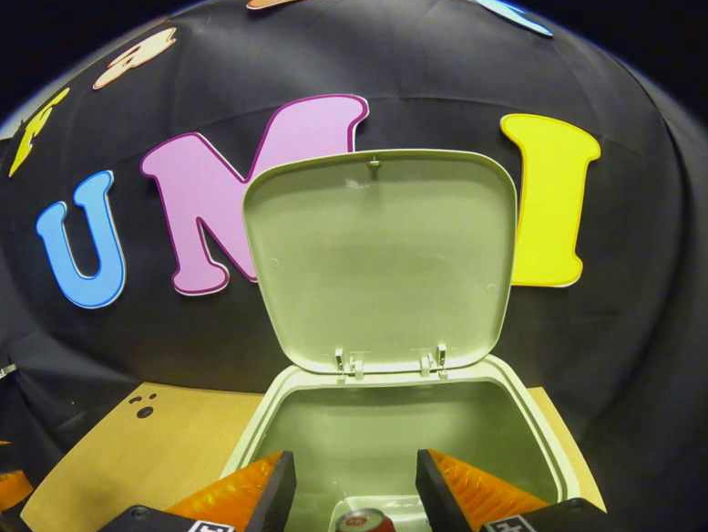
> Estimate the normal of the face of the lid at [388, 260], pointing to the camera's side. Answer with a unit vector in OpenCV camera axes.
x=-0.08, y=0.35, z=-0.93
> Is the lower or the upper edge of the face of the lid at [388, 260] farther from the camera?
the lower edge
